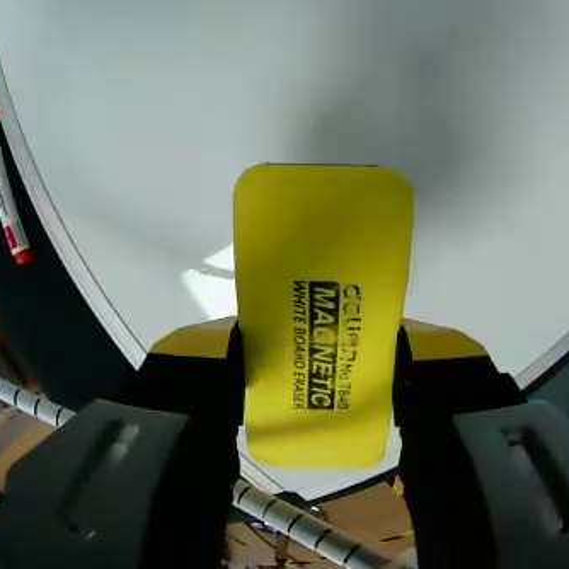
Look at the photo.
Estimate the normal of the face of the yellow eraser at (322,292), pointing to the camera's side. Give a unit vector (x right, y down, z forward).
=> (-0.09, 0.25, -0.96)
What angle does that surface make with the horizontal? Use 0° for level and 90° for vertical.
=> 5°
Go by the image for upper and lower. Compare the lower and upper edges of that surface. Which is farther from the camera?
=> Lower
